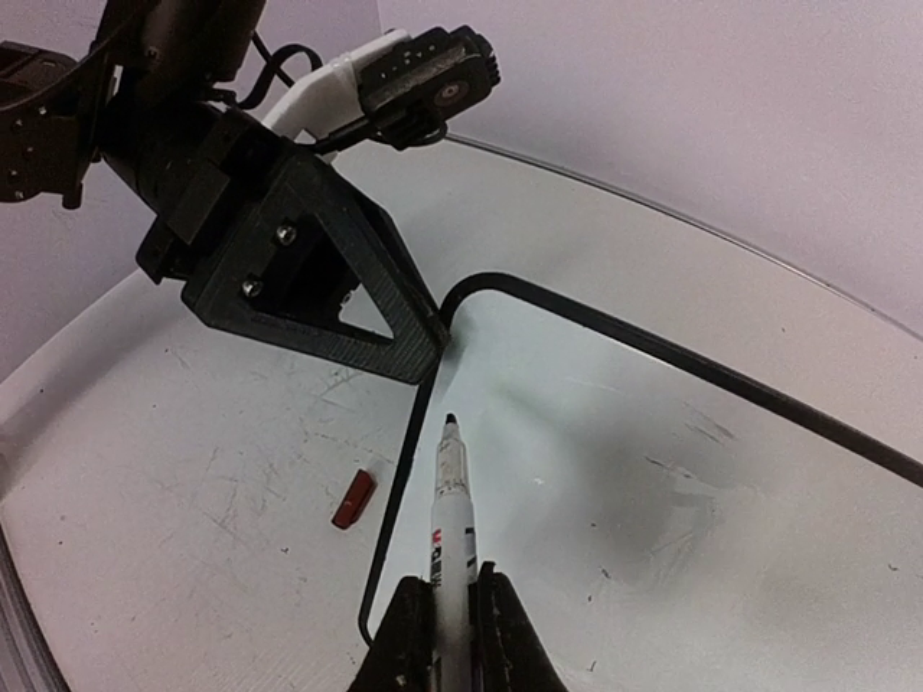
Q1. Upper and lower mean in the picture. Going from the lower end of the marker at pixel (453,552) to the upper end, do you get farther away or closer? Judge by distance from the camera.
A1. farther away

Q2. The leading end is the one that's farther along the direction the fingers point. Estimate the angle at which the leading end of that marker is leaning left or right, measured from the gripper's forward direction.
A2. 0 deg

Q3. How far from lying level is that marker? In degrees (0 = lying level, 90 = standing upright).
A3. 21 deg

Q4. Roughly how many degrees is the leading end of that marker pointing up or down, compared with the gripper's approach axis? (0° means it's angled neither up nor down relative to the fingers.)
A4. 1 deg up

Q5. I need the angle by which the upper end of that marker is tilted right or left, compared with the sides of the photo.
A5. 1 deg left

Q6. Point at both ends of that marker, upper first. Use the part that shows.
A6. (452,414) and (455,691)

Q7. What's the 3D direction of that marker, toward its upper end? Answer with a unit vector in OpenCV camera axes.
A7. (-0.02, -0.46, 0.89)

